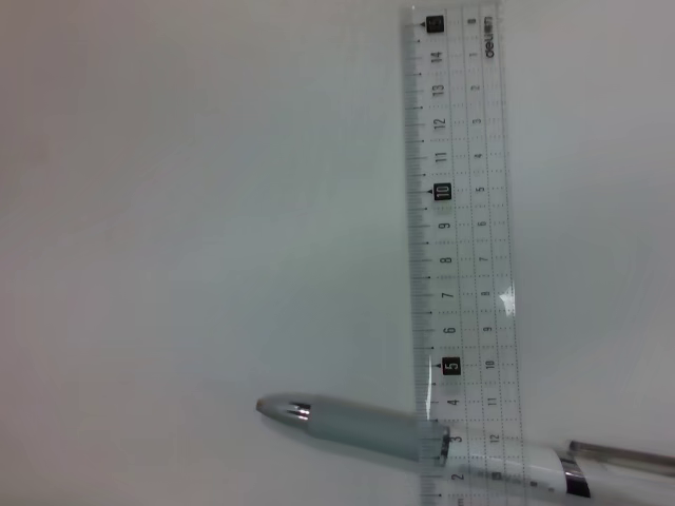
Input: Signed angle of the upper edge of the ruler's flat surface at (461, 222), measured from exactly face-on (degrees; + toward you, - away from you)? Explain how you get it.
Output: Normal (right, down, forward): [-0.08, -0.02, -1.00]
Result: -4
